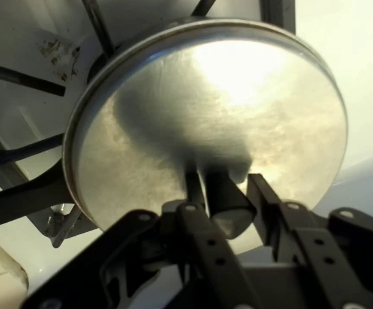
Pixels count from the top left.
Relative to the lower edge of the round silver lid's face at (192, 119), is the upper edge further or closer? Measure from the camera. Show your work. Normal (right, down, forward): [0.16, 0.51, -0.84]
Result: closer
